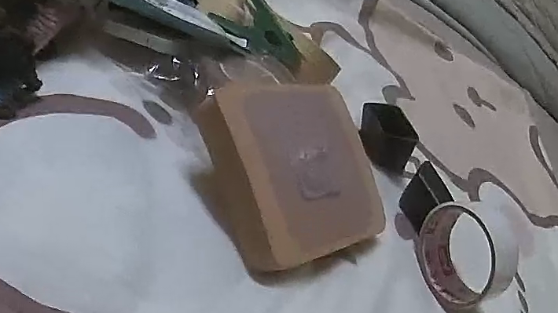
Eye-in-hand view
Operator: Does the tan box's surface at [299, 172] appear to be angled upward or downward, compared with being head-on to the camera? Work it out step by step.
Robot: Normal (right, down, forward): (0.66, -0.32, -0.68)
Result: Upward.
